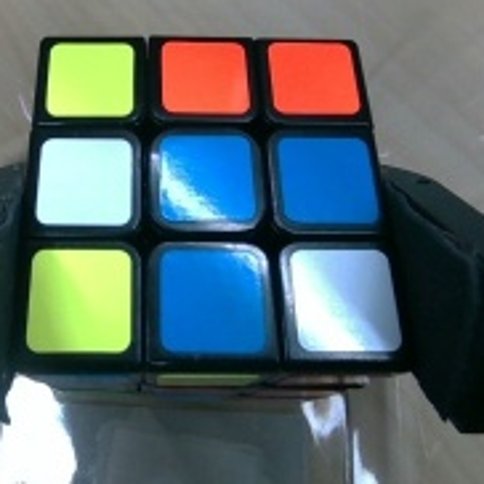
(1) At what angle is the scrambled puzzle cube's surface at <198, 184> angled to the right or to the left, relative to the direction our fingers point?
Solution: 0°
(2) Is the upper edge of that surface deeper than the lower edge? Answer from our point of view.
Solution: yes
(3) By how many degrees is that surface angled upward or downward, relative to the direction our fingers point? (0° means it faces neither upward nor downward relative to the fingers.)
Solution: up by 42°
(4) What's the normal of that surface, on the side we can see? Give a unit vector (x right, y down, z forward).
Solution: x=0.16, y=-0.28, z=-0.95
